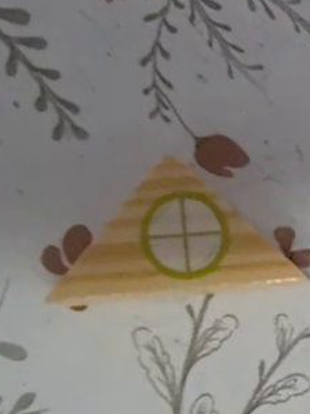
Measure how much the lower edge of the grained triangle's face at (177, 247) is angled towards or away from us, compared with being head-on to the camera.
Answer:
towards by 5 degrees
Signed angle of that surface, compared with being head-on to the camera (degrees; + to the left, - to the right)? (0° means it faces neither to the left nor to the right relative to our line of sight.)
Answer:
12
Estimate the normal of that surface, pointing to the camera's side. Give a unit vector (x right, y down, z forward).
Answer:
[-0.23, -0.12, -0.97]
